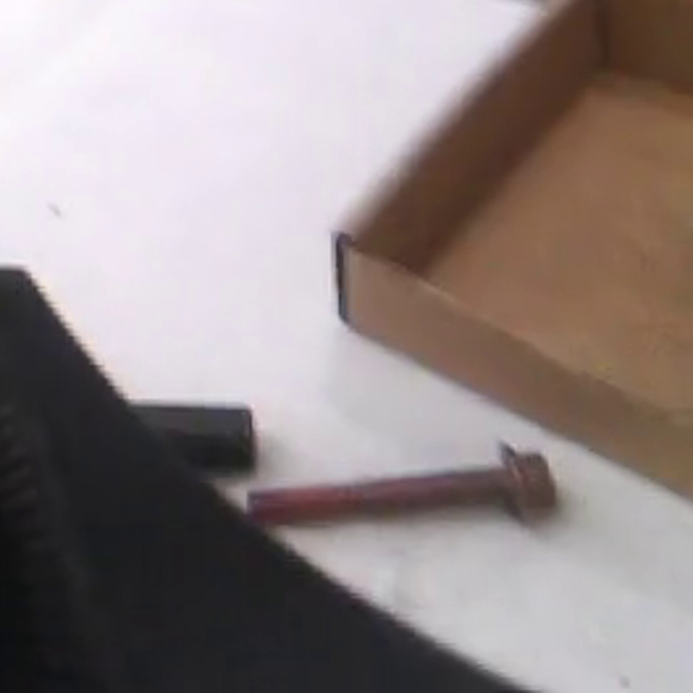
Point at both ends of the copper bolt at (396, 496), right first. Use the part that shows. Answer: (554, 480) and (248, 511)
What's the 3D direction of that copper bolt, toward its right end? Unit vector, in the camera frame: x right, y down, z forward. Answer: [0.98, -0.18, 0.07]
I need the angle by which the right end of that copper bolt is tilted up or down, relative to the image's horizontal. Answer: Up by 6°.
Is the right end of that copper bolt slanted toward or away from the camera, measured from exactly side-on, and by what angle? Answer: Away by 4°.
